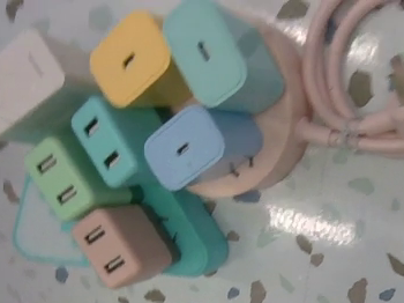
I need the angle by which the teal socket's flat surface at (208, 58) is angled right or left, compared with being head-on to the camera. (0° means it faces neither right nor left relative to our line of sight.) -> 31° left
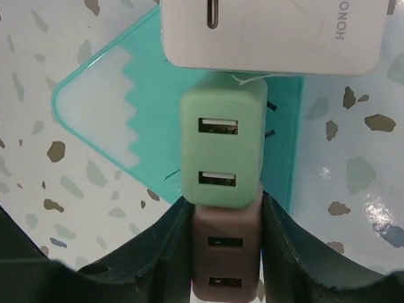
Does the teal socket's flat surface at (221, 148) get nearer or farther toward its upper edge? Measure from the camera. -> nearer
